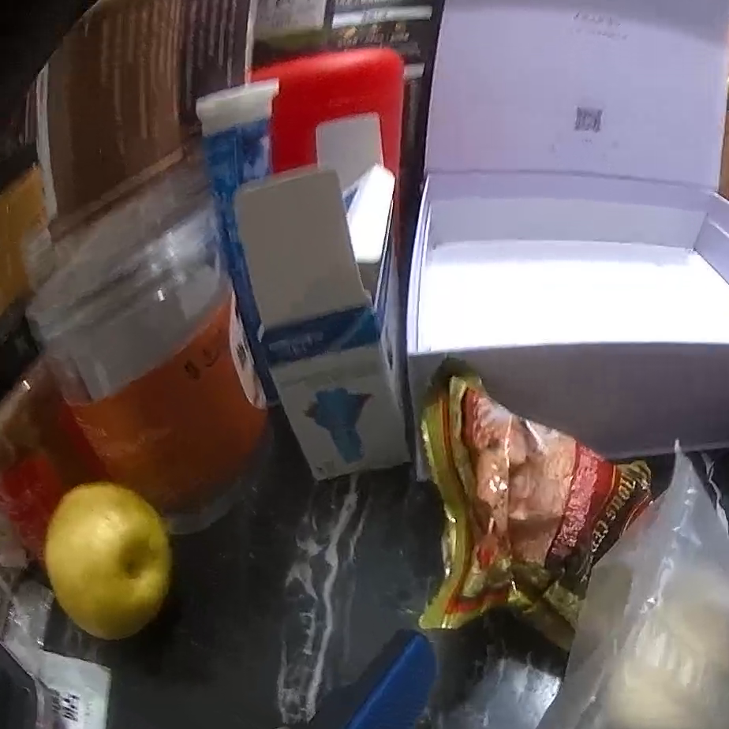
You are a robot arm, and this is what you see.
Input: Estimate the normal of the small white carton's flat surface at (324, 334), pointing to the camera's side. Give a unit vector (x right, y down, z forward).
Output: [-0.02, 0.59, -0.81]
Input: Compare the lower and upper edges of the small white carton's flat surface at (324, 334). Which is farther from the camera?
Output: lower
